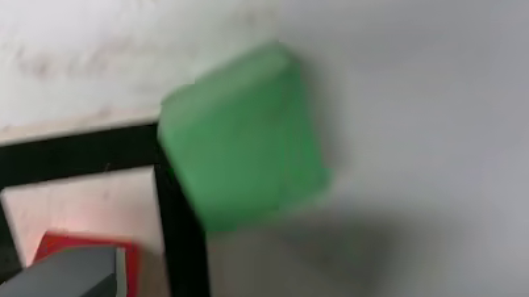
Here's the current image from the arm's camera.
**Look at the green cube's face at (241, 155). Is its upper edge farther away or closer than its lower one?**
closer

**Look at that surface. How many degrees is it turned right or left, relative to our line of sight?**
right by 6 degrees

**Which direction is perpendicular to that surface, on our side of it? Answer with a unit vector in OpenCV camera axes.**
(0.14, 0.29, -0.95)

